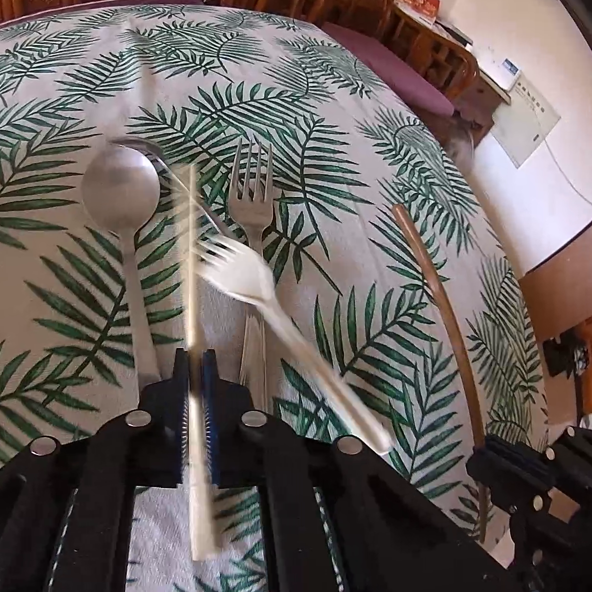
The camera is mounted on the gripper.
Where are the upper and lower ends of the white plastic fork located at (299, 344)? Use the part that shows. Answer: (208, 235) and (384, 455)
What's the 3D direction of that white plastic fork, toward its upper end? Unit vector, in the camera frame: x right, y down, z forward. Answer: x=-0.65, y=-0.76, z=-0.01
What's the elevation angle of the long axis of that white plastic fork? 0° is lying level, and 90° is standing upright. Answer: 2°
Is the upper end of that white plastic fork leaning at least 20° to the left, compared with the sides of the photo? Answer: yes
